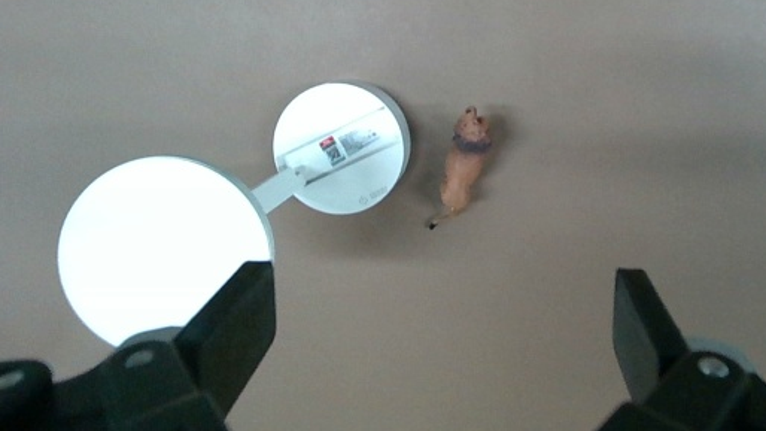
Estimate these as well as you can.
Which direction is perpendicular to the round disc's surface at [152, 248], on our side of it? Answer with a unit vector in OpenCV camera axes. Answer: (-0.08, 0.28, -0.96)
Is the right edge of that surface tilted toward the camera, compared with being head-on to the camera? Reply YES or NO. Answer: YES
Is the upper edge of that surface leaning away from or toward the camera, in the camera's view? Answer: Toward
